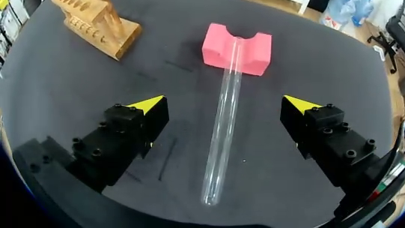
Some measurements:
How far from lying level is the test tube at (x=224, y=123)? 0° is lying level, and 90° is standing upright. 5 deg
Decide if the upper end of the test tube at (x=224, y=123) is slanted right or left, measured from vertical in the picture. Right
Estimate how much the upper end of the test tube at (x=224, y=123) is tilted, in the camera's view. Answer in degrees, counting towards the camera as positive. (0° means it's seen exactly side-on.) -5
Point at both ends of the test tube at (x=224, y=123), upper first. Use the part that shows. (x=238, y=38) and (x=208, y=205)
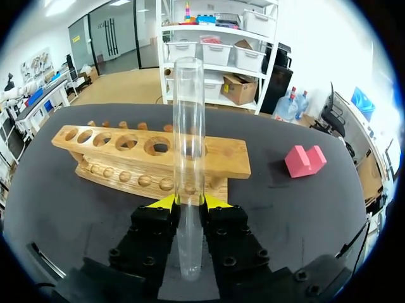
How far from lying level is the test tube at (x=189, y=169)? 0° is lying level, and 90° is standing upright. 36 deg
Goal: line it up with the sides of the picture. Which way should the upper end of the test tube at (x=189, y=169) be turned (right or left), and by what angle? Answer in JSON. {"turn": "none", "degrees": 0}
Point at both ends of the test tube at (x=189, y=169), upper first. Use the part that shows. (x=190, y=56) and (x=190, y=279)
